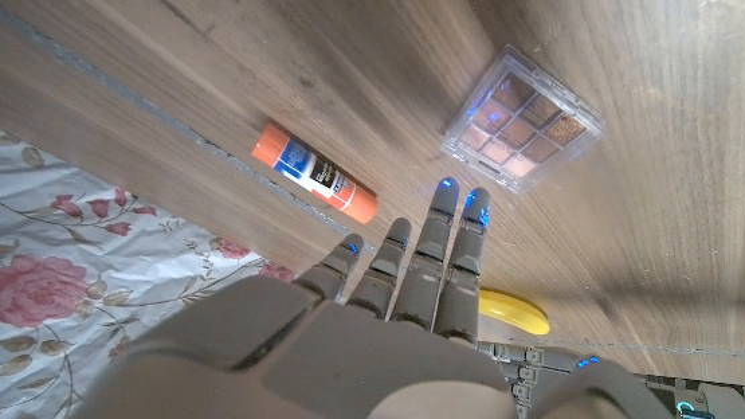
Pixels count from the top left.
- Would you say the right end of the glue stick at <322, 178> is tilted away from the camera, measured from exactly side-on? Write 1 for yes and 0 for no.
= 1
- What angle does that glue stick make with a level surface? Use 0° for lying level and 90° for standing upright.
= 2 deg
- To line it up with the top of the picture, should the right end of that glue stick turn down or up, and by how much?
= Turn it 35 deg up
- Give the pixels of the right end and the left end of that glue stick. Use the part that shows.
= <373, 215> and <261, 136>
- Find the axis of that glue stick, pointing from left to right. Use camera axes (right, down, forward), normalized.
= (0.78, 0.52, 0.34)
